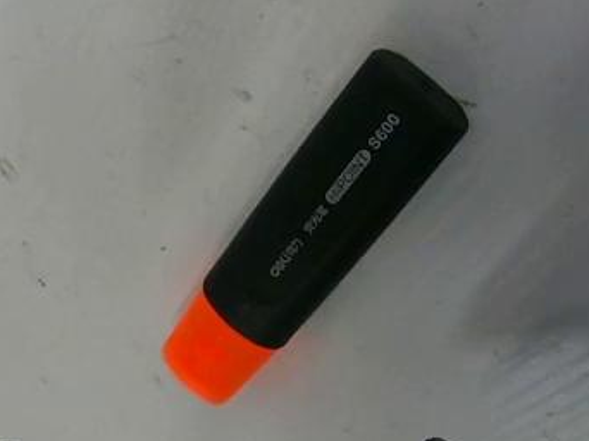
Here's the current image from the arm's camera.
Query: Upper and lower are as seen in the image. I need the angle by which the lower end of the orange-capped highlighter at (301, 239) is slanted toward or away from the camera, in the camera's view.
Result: Away from the camera by 33 deg.
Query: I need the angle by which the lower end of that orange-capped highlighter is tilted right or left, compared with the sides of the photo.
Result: Left by 39 deg.
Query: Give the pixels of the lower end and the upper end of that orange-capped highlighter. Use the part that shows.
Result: (185, 384) and (430, 78)
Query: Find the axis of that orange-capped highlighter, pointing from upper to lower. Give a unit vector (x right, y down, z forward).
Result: (-0.53, 0.69, 0.50)
